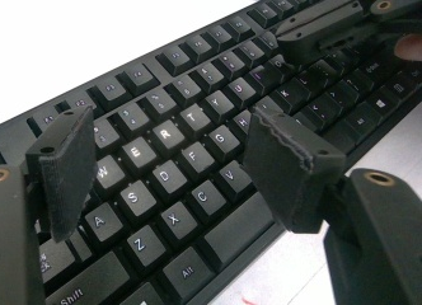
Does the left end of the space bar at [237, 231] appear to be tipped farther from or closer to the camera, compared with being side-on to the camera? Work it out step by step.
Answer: Ends: left [207, 261]; right [268, 202]
Axis, right to left (right, down, forward): [-0.68, 0.52, -0.52]
Result: Closer.
